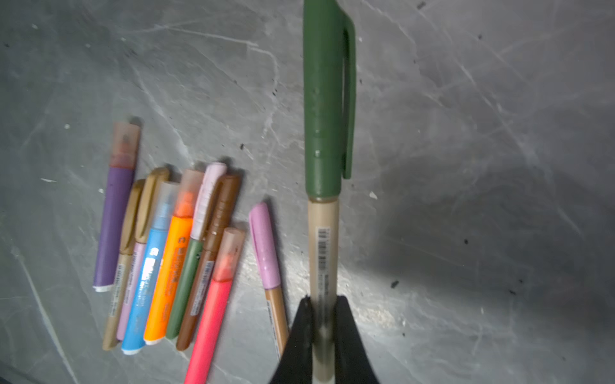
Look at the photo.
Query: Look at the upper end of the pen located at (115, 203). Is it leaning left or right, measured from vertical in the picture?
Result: right
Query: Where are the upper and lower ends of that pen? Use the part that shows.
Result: (129, 123) and (100, 292)
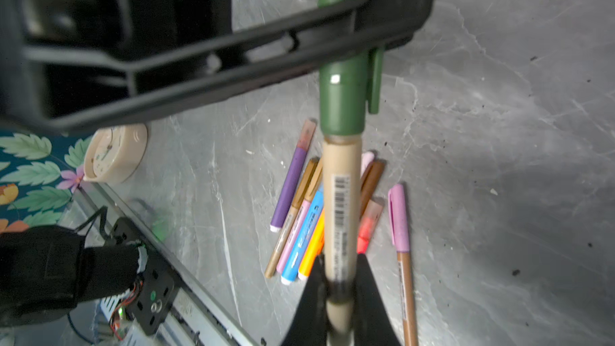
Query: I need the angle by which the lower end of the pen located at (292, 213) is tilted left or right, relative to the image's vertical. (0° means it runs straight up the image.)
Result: left by 21°
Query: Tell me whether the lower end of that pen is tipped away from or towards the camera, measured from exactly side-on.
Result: away from the camera
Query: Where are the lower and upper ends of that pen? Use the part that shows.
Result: (267, 278) and (314, 158)
